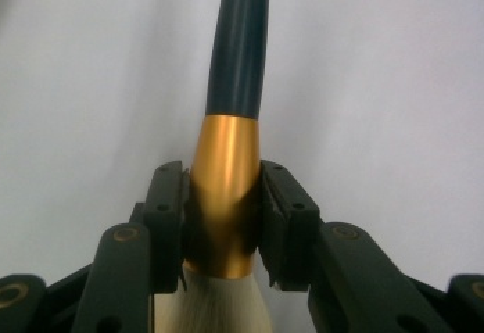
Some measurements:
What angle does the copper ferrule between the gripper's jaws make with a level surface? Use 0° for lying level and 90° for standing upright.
5°
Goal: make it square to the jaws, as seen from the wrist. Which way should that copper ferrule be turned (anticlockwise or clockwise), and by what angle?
Turn it 1° anticlockwise
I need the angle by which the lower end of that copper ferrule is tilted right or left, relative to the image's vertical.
2° left
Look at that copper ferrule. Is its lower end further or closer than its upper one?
Further
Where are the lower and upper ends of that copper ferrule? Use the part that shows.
(220, 277) and (225, 115)
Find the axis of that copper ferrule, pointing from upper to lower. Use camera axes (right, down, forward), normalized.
(-0.04, 1.00, 0.07)
